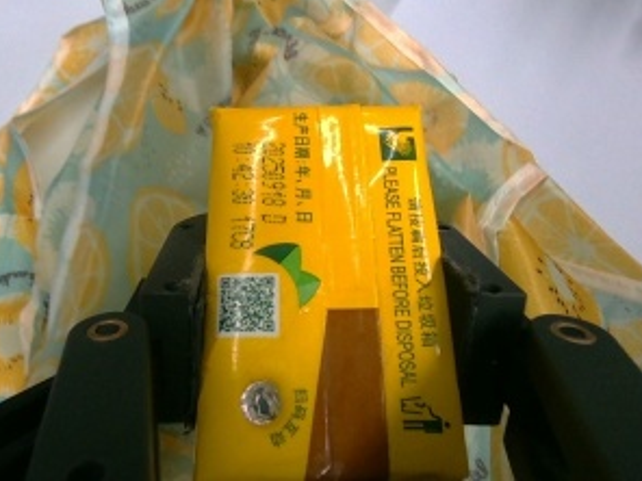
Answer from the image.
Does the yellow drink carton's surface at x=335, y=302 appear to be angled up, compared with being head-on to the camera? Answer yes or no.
yes
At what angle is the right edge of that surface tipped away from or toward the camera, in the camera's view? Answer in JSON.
{"direction": "away", "degrees": 8}
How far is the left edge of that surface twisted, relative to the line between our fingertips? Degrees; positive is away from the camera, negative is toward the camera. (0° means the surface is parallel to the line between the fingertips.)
0
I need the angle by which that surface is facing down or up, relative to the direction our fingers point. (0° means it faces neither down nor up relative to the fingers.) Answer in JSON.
{"direction": "up", "degrees": 39}
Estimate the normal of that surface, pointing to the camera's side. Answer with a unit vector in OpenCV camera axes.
x=0.10, y=-0.33, z=-0.94
